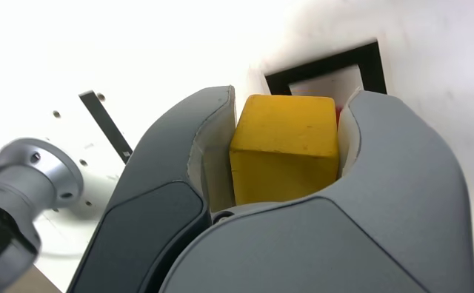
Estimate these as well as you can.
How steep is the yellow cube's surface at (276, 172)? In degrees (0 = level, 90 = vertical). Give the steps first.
Normal (right, down, forward): x=-0.22, y=0.58, z=-0.79
Up: x=-0.13, y=0.56, z=-0.82
Result: 5°
